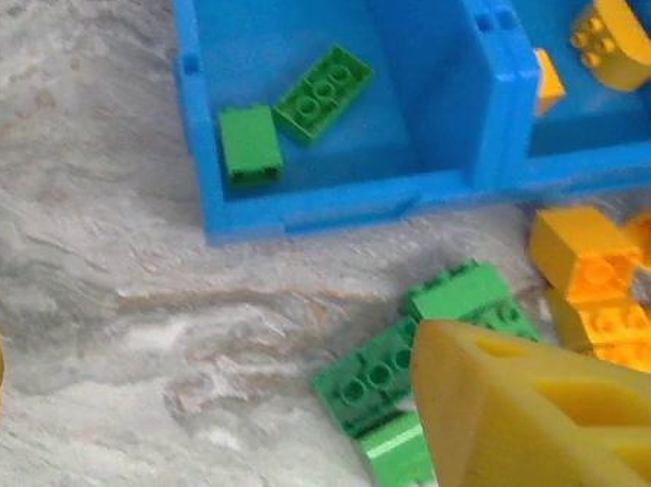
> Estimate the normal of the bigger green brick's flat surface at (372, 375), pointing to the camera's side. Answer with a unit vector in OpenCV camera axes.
(0.09, -0.17, -0.98)
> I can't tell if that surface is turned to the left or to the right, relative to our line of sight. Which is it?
To the right.
